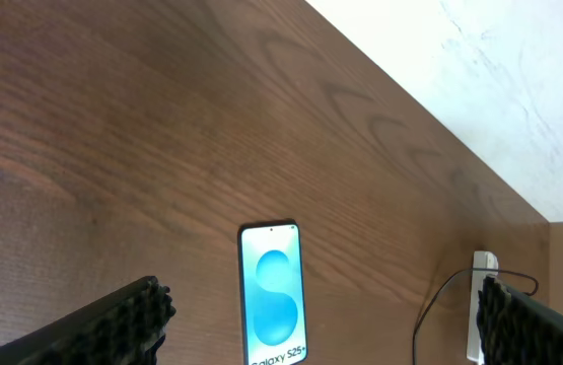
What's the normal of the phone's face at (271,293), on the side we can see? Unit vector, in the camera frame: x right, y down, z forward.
[0.48, -0.12, -0.87]
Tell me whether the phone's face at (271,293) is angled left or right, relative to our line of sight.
Right.
